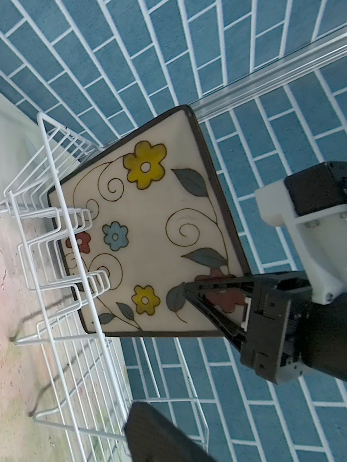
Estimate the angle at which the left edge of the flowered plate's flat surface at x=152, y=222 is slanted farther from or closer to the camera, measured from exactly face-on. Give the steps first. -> Normal (right, down, forward): x=-0.28, y=0.13, z=-0.95
Result: Farther from the camera by 19°.
